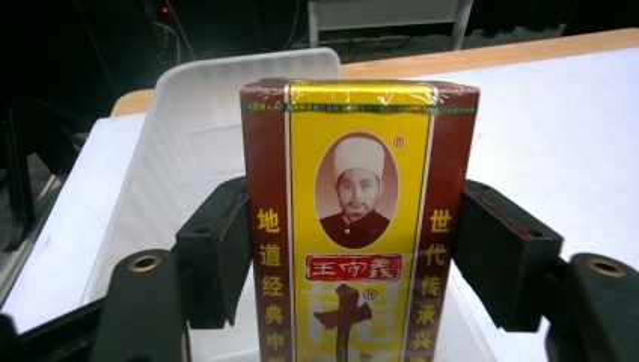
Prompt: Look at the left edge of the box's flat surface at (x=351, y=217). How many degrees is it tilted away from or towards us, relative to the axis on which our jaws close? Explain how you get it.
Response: Normal (right, down, forward): x=0.01, y=0.31, z=-0.95
Line between the fingertips: x=1.00, y=0.00, z=0.00
Result: 0°

